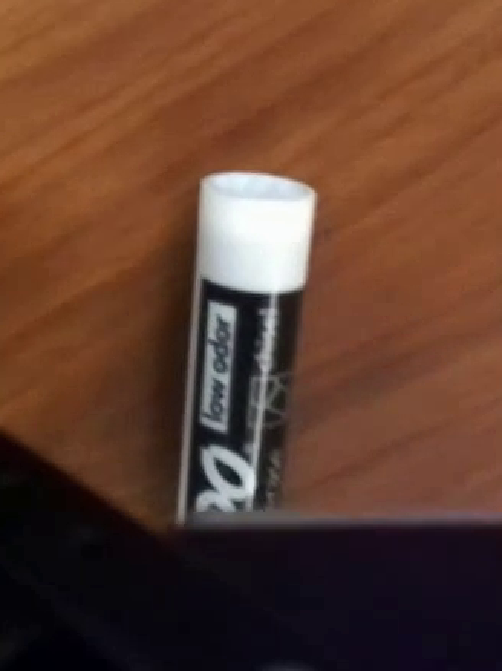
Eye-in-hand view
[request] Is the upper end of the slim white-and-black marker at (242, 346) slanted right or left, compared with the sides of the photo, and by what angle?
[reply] right by 6°
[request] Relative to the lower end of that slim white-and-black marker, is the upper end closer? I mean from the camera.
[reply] yes
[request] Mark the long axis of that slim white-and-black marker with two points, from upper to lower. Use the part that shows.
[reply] (261, 173) and (223, 527)
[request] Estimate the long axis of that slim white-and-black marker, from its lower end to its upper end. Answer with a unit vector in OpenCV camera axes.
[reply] [0.12, -0.92, -0.38]
